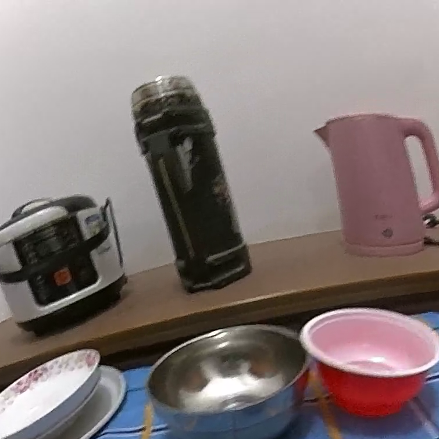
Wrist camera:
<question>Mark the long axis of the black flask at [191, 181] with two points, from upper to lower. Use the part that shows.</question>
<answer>[158, 77] and [220, 288]</answer>
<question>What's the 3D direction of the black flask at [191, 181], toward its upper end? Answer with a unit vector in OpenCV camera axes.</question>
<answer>(-0.24, -0.97, -0.05)</answer>
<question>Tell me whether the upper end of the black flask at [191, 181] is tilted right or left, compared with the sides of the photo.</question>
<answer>left</answer>
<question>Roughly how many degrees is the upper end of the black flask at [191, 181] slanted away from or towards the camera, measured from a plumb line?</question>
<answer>0°</answer>
